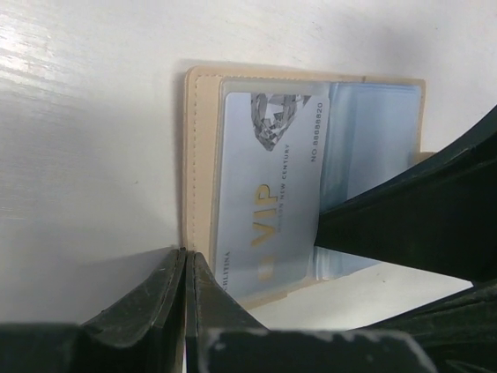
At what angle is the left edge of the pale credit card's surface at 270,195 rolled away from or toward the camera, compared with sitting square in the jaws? 33° toward the camera.
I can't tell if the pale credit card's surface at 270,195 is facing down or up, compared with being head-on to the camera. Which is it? Down.
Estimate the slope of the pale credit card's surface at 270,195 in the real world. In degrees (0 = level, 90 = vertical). 2°.
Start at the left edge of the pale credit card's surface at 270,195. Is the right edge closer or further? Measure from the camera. Further.
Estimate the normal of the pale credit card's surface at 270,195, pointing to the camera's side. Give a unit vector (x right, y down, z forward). x=0.63, y=0.18, z=-0.76
